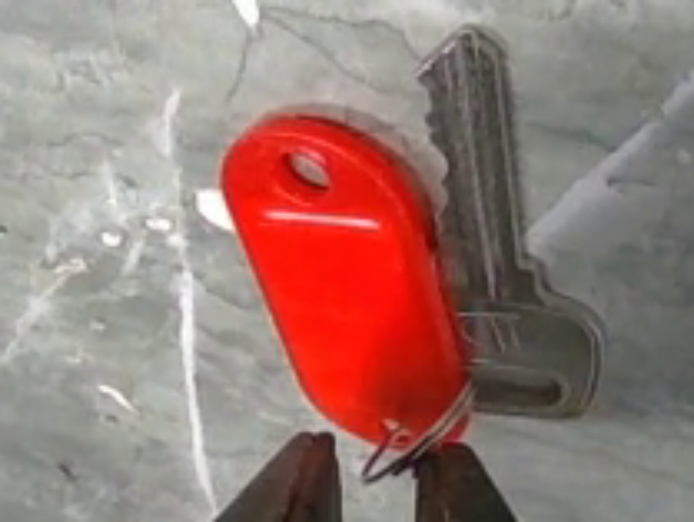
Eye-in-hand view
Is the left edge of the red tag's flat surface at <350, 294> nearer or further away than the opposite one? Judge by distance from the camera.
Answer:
Further away.
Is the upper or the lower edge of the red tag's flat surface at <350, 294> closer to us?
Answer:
Upper.
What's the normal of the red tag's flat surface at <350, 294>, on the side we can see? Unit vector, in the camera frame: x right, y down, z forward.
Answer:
(-0.34, 0.67, -0.67)
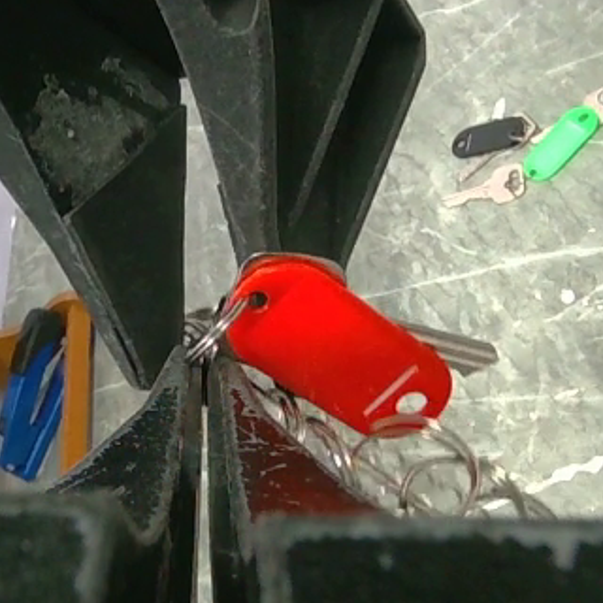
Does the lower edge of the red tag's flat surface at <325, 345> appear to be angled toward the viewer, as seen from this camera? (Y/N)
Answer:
N
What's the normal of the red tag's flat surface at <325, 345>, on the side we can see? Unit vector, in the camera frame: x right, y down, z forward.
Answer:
(0.15, 0.41, -0.90)
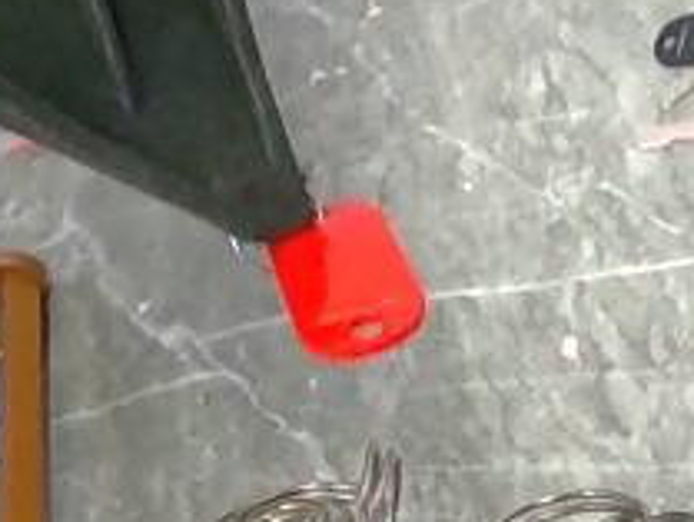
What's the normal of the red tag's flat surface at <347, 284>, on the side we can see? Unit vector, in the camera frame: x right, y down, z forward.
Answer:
(-0.35, -0.68, -0.64)
